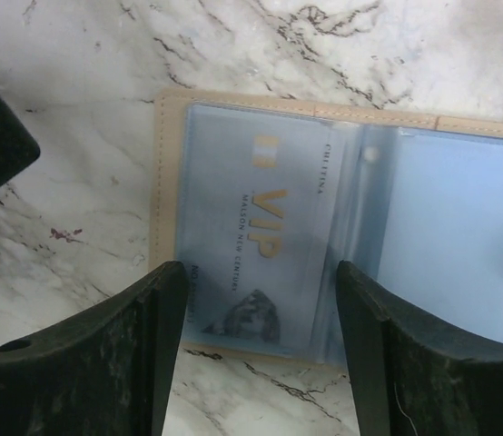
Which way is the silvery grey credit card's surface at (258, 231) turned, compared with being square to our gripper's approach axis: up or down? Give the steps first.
Normal (right, down, forward): (-0.17, 0.18, -0.97)
Fingers: (0.03, -0.76, 0.65)
Result: up
